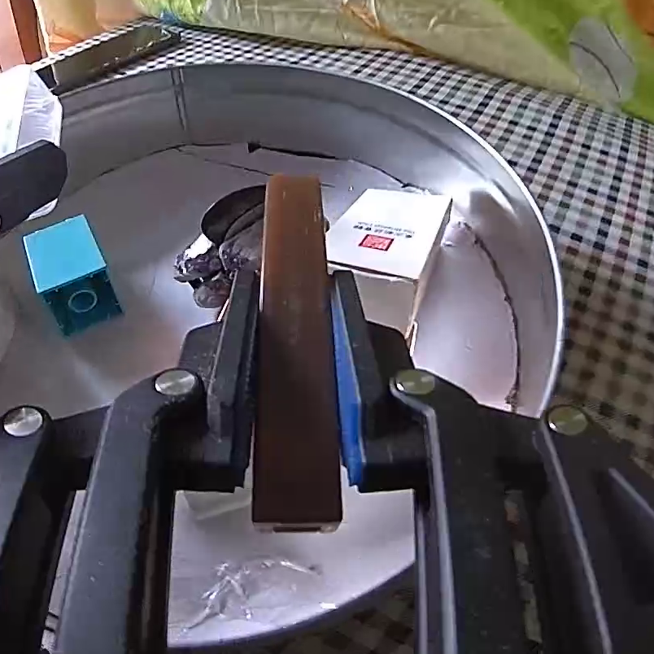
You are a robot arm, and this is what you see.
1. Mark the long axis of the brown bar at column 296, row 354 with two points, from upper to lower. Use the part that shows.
column 294, row 175 and column 299, row 530
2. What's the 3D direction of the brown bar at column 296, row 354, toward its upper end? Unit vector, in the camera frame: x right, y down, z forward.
[-0.05, -0.87, 0.50]
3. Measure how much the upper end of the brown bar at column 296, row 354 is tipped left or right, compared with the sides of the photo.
1 degree left
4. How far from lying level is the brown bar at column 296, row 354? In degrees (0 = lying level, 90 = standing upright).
7 degrees
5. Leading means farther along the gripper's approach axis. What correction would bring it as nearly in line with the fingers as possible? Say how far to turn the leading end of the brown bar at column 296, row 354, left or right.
0 degrees
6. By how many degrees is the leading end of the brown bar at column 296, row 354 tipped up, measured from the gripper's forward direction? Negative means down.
26
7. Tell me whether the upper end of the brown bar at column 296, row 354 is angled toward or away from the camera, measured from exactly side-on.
away
